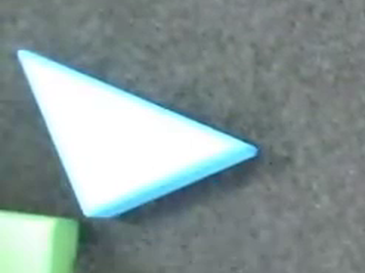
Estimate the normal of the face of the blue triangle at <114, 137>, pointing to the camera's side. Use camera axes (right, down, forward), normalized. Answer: [-0.44, -0.12, -0.89]
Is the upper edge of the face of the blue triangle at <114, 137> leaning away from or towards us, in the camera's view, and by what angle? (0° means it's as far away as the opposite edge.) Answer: 8° away.
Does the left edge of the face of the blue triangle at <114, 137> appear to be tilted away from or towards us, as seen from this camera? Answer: Away.
